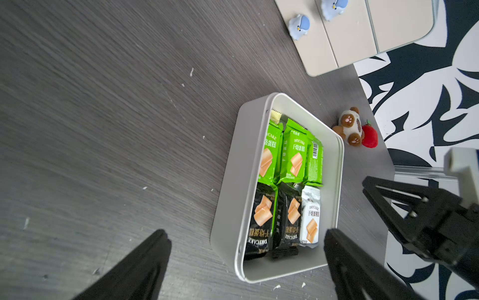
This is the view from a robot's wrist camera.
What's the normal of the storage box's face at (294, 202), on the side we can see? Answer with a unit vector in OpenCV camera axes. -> [0.54, -0.01, -0.84]
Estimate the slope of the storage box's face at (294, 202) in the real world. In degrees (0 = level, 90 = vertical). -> 4 degrees
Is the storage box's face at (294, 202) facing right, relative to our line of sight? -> Yep
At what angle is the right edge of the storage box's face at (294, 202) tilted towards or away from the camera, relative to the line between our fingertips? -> 34 degrees away
